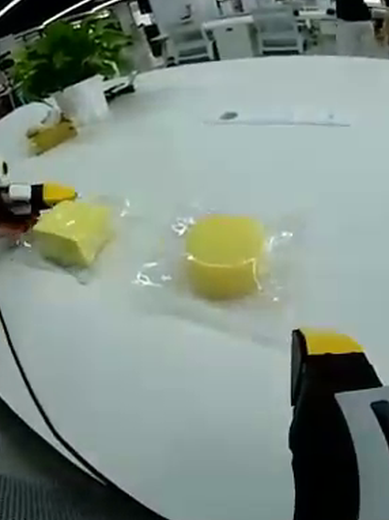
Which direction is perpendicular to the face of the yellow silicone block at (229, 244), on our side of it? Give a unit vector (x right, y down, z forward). x=-0.24, y=-0.61, z=-0.75
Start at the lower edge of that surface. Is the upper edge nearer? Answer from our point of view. no
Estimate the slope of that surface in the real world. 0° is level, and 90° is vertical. 3°
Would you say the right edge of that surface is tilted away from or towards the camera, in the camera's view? towards the camera
